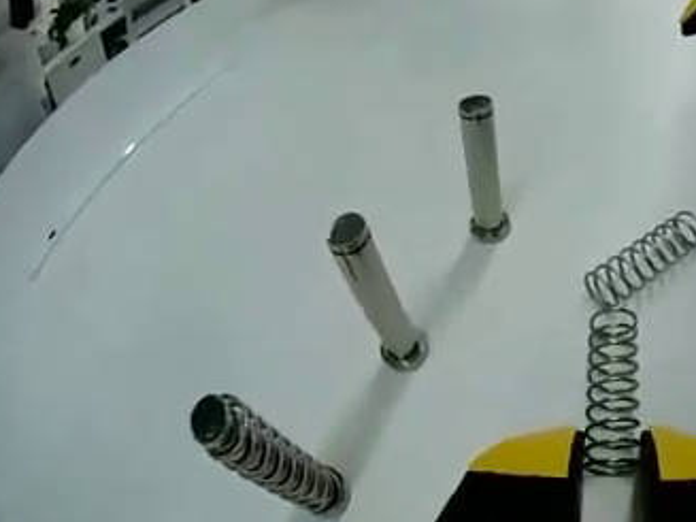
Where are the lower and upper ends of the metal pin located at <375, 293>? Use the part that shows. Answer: <416, 366> and <338, 217>
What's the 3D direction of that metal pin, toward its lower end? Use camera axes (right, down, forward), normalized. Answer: x=0.34, y=0.64, z=0.69
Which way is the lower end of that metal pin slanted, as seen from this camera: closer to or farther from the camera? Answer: Farther.
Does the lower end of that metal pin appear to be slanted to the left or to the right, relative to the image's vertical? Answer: Right.
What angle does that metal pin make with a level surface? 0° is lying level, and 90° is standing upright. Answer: 89 degrees.
